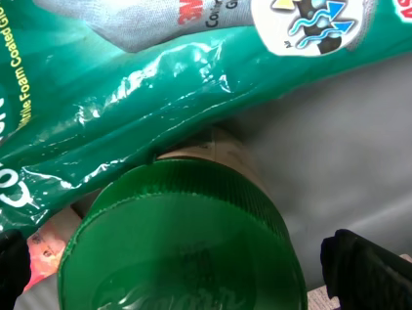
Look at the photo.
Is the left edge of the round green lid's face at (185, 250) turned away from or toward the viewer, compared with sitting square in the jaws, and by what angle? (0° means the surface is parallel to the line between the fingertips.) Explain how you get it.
Normal (right, down, forward): x=-0.03, y=0.20, z=-0.98
Line between the fingertips: x=1.00, y=0.01, z=0.08
Result: 6° away
